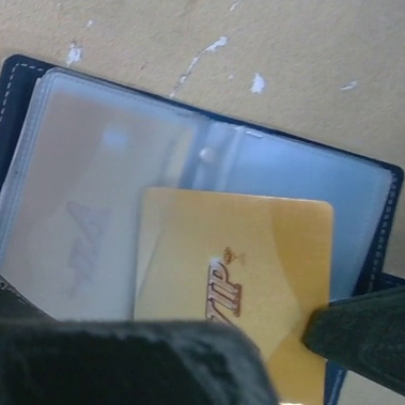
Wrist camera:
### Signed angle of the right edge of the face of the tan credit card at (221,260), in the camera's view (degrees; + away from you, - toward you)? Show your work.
Normal (right, down, forward): x=-0.18, y=-0.03, z=-0.98
Result: -9

